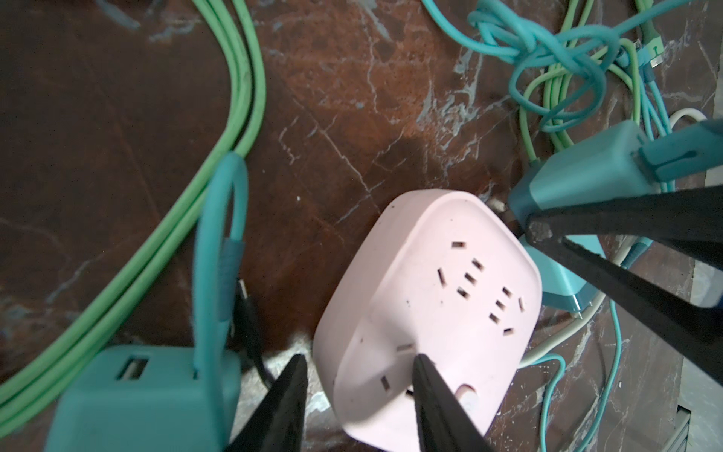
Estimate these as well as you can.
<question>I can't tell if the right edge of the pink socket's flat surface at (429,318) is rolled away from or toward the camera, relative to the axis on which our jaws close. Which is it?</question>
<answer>away from the camera</answer>
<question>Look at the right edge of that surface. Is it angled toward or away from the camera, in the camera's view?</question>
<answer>away from the camera</answer>
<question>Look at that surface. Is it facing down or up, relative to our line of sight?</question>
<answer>down</answer>
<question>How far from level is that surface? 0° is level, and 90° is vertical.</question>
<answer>1 degree</answer>
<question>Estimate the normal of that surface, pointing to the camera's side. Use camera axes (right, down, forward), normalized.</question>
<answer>(0.43, 0.12, -0.90)</answer>
